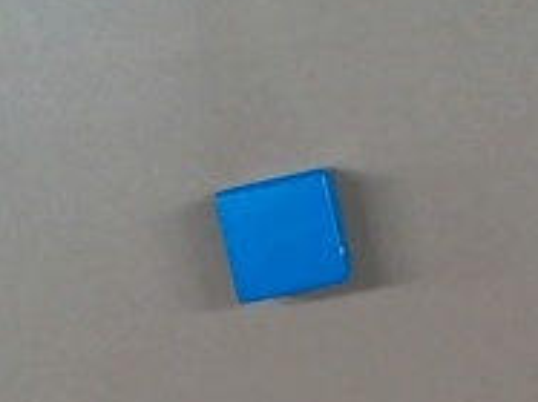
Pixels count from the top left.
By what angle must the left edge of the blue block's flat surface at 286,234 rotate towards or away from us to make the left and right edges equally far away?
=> Turn it towards us by 7°.
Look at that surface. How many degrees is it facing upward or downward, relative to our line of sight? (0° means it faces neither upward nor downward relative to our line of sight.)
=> Down by 5°.
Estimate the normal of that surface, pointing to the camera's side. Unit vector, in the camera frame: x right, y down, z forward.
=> [-0.13, 0.06, -0.99]
